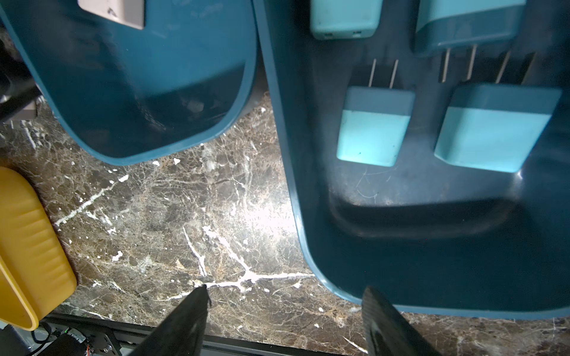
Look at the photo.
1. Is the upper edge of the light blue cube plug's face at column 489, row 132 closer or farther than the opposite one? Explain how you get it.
Normal (right, down, forward): (-0.29, 0.37, -0.88)
Result: closer
